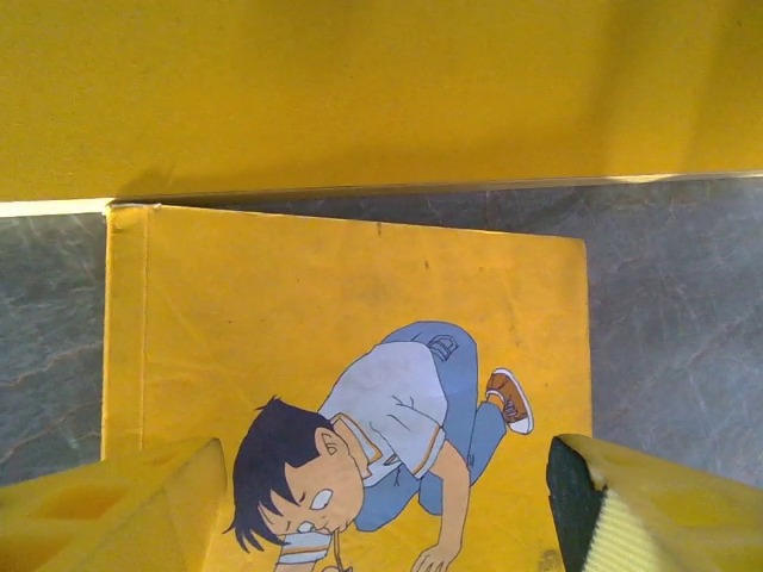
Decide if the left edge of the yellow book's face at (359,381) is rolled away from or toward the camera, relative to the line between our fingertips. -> Toward.
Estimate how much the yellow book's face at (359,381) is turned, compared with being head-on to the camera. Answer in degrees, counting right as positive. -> 22
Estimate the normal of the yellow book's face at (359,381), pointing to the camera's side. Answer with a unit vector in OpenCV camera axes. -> [0.42, -0.05, -0.91]
